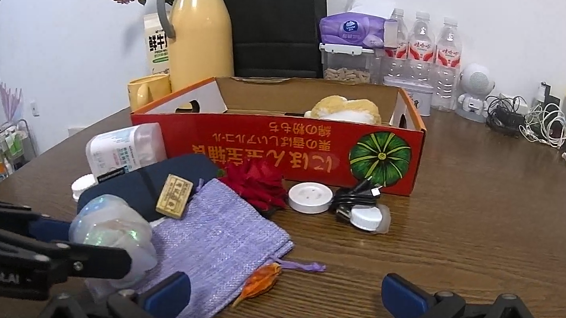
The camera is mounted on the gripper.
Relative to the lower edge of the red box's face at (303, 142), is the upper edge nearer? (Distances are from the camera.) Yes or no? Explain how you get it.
Normal (right, down, forward): (-0.26, 0.45, -0.85)
Result: Yes

